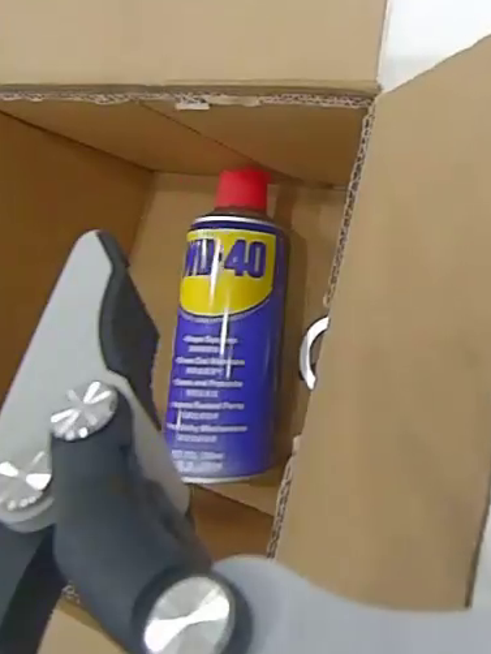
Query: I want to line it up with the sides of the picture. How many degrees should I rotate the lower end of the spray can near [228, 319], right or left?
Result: turn it right by 5 deg
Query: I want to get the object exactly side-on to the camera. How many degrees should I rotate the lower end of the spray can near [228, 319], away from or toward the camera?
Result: turn it away from the camera by 4 deg
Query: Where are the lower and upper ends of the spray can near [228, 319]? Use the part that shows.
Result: [216, 481] and [240, 168]
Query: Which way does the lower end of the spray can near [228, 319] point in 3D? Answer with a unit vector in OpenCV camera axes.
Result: (-0.04, 1.00, -0.05)
